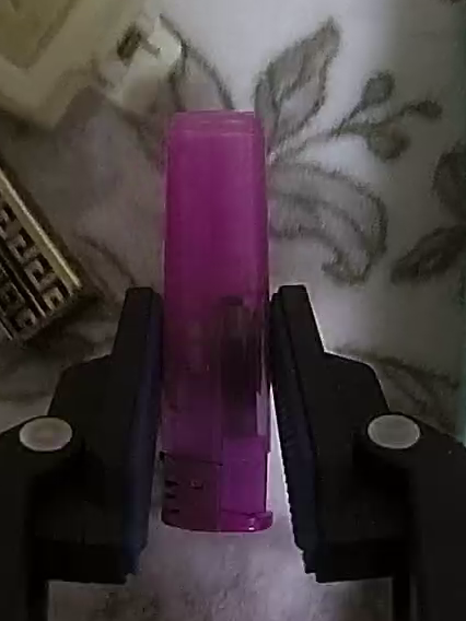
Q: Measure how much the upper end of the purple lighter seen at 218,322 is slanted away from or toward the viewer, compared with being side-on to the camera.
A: 2° away from the viewer.
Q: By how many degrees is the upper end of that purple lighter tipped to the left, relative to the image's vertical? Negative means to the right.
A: -1
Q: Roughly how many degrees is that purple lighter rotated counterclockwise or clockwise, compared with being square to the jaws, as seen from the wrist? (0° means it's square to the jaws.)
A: 2° clockwise.
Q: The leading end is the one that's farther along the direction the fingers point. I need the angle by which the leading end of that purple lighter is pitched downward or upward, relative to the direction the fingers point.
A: 57° upward.
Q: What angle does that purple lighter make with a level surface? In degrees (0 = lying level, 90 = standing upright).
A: 2°.
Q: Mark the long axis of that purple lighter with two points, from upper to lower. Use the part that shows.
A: 223,111 and 213,531
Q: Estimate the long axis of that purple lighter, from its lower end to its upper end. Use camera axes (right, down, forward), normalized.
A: [0.02, -1.00, 0.05]
